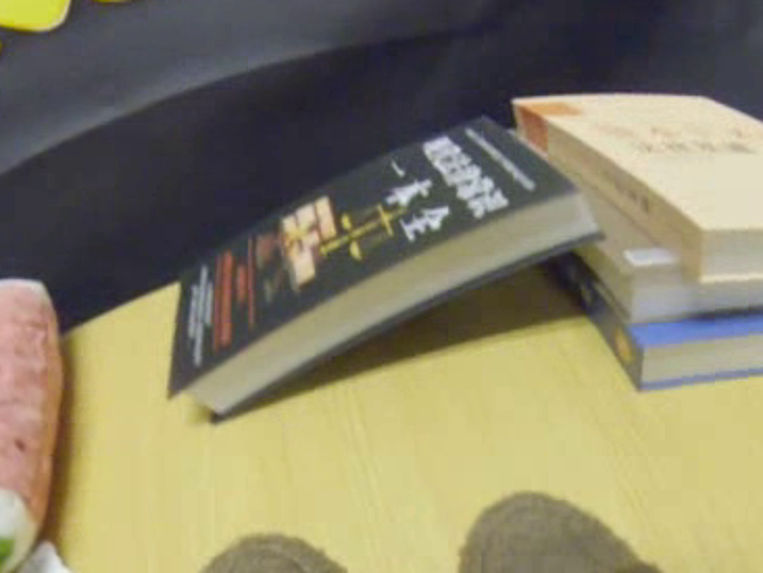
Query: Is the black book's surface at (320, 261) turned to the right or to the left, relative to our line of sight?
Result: to the left
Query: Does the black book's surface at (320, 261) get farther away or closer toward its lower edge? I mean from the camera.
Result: closer
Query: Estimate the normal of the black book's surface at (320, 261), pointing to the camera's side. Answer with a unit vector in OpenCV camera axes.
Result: [-0.53, -0.65, -0.54]
